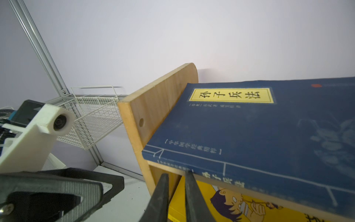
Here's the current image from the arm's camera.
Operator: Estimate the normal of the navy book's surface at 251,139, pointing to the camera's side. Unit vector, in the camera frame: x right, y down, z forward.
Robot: [-0.18, -0.79, -0.58]
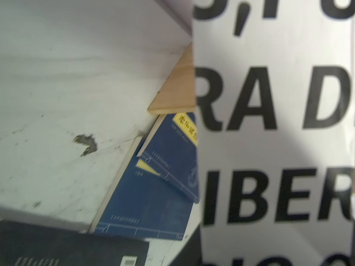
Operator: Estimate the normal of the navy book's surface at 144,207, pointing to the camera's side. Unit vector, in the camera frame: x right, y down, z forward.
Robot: [0.70, 0.02, -0.71]
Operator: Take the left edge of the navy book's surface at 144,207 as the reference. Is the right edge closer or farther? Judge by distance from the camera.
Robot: Farther.
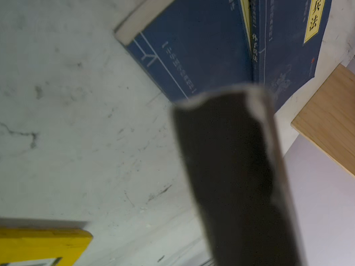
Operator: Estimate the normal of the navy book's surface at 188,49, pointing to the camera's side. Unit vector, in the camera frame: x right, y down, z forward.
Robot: [0.63, 0.55, -0.55]
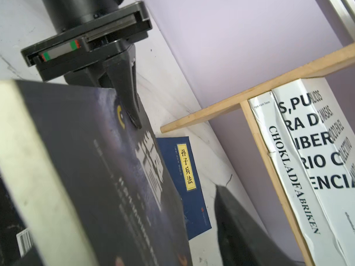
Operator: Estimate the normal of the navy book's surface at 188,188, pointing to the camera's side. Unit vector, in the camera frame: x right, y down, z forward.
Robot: [0.70, -0.28, -0.65]
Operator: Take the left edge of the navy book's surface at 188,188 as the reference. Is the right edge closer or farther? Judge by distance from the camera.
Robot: Farther.
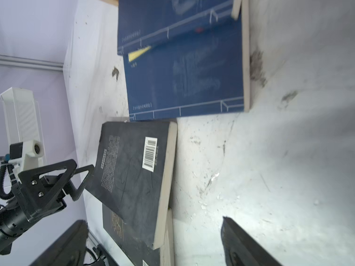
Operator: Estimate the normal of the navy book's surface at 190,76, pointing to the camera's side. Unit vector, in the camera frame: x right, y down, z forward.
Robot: [-0.70, 0.13, -0.70]
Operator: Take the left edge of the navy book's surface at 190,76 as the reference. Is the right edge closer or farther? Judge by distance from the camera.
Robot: Closer.
